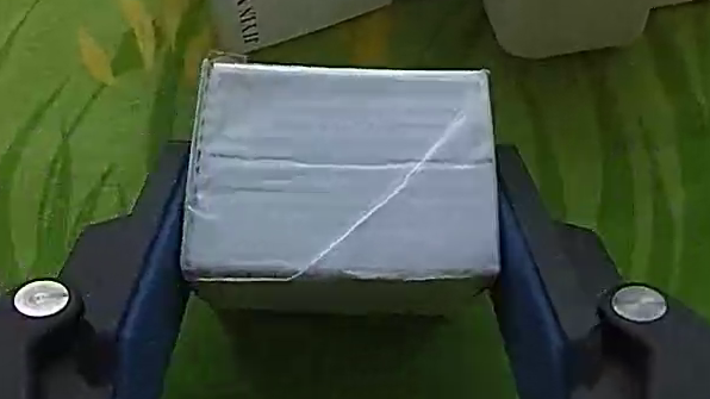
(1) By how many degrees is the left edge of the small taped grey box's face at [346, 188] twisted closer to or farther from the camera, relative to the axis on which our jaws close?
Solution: 0°.
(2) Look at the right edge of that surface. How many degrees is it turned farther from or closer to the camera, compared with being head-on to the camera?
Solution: Farther from the camera by 2°.
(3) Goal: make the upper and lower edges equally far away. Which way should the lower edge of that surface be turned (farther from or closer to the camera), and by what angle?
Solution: Turn it farther from the camera by 18°.
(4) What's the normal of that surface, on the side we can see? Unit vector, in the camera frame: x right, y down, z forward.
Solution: [0.04, -0.30, -0.95]
